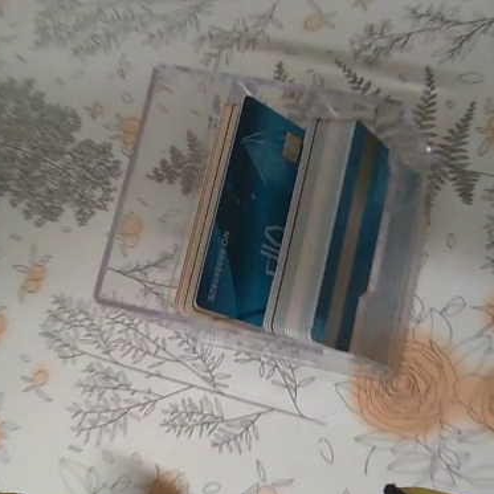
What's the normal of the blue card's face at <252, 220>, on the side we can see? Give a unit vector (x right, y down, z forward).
(0.59, -0.07, -0.81)
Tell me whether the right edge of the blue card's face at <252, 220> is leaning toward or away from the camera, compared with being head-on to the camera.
away
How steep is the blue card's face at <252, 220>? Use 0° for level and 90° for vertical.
49°
